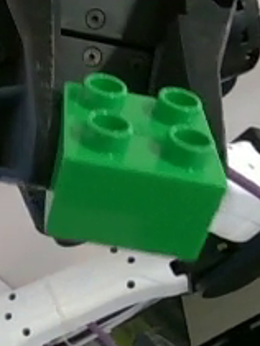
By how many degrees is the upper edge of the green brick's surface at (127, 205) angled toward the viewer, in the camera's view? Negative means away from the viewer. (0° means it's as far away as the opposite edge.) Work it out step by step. Normal (right, down, forward): x=0.09, y=0.63, z=-0.77
Result: 42
